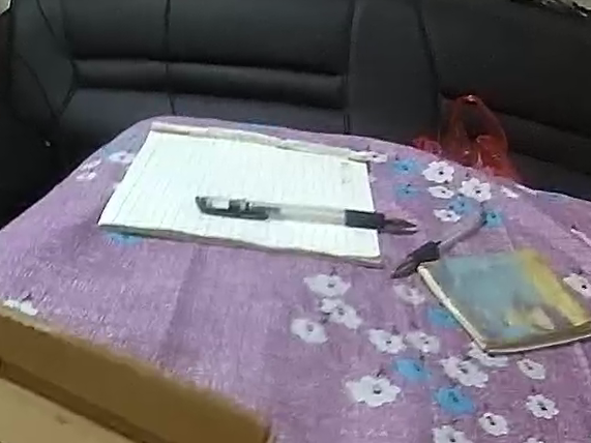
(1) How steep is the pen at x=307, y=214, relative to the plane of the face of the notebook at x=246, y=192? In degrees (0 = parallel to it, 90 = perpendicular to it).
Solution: 2°
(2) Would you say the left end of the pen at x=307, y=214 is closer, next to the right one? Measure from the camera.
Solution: yep
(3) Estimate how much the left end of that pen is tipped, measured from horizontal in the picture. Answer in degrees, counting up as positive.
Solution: 5
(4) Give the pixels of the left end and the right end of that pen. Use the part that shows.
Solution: x=197, y=207 and x=415, y=226
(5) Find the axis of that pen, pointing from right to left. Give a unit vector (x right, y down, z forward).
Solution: [-0.99, -0.03, -0.12]
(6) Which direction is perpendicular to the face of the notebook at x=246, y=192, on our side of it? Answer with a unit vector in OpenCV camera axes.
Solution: [0.12, -0.87, -0.48]
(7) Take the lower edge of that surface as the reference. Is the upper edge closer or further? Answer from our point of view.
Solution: further
